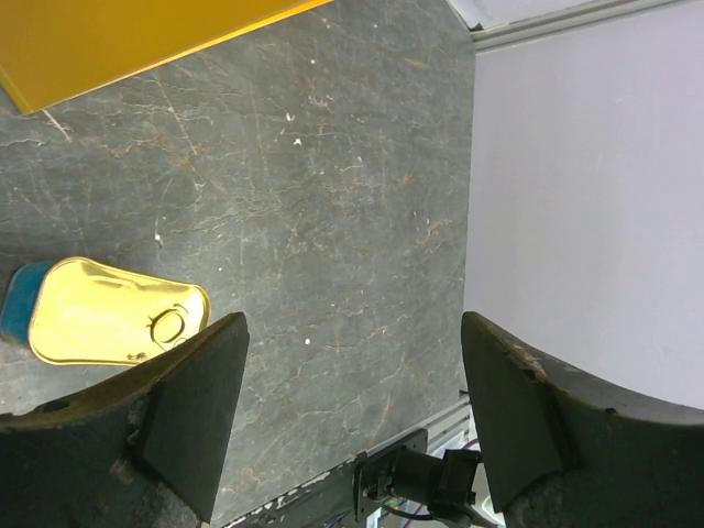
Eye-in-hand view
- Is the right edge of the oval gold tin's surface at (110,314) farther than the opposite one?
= yes
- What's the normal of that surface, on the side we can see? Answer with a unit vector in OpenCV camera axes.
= (0.83, 0.06, -0.56)
